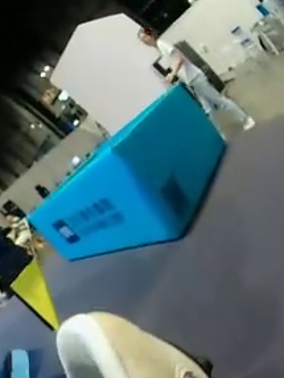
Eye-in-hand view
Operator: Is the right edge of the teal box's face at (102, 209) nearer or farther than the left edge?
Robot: Nearer.
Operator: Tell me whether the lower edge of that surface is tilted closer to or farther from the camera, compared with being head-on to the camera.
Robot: Farther from the camera.
